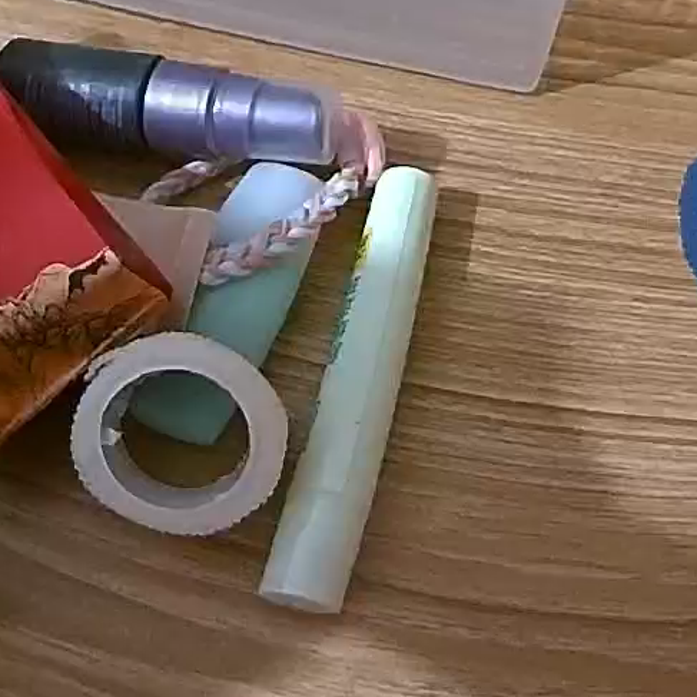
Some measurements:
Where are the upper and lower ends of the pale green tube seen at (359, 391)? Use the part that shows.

(413, 169) and (297, 608)

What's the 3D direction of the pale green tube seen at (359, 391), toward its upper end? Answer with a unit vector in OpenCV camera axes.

[0.22, -0.87, 0.45]

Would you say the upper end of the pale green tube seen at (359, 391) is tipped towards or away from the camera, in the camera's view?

away

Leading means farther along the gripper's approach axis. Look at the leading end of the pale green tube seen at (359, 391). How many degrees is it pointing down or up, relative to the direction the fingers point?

up by 20°

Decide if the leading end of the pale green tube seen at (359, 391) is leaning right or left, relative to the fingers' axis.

right

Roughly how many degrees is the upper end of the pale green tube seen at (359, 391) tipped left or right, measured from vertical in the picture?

right by 15°

